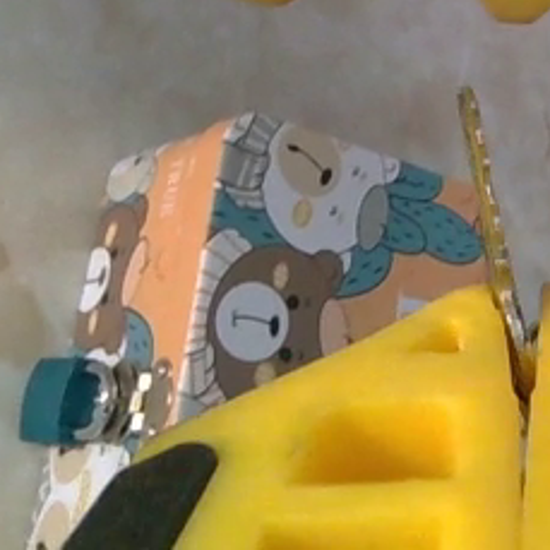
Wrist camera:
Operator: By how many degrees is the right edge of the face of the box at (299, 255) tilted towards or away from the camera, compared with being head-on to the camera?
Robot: Away from the camera by 39 degrees
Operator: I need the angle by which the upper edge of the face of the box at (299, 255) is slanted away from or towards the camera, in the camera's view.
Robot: Away from the camera by 5 degrees
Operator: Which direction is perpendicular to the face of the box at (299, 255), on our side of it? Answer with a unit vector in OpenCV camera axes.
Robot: [0.61, -0.05, -0.79]
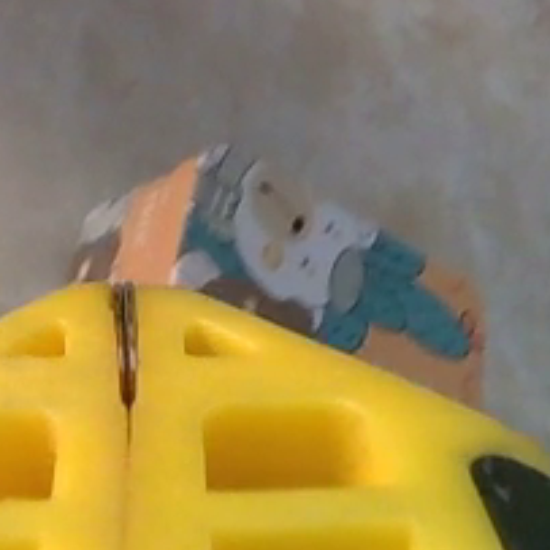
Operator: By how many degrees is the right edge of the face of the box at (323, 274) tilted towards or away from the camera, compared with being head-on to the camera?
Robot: Away from the camera by 43 degrees
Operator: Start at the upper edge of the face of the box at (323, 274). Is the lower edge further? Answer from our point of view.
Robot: No
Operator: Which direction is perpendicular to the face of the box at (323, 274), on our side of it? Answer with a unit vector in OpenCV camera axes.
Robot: [0.64, -0.19, -0.74]
